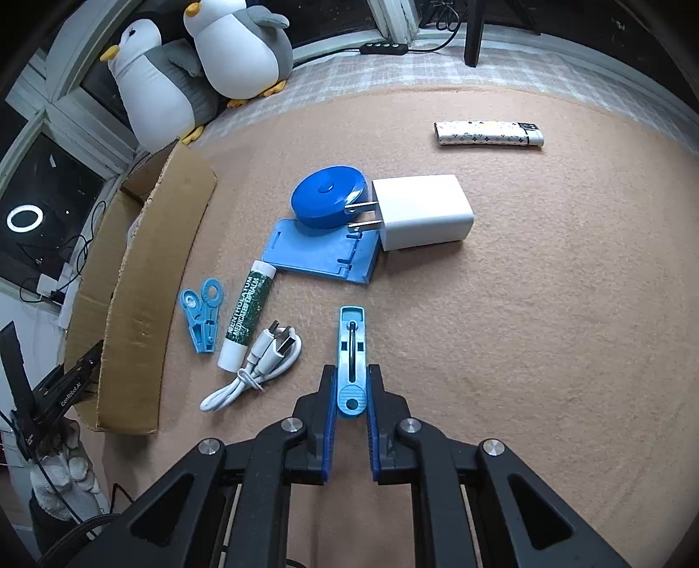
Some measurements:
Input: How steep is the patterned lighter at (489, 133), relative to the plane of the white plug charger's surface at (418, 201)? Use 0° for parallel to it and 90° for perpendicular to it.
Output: 15 degrees.
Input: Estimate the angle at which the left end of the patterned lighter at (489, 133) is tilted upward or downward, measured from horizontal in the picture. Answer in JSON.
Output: {"direction": "up", "degrees": 1}
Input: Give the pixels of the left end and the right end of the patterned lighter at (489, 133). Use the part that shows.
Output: (435, 135) and (543, 136)
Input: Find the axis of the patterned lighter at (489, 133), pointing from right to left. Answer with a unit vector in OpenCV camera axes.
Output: (-0.94, 0.06, 0.32)
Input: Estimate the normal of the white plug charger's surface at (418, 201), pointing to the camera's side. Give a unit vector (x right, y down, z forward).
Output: (-0.07, -0.38, -0.92)
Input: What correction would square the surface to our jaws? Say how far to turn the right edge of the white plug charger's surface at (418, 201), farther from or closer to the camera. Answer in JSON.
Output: {"turn": "farther", "degrees": 4}
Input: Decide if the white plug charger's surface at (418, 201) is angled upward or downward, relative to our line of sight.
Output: Up.
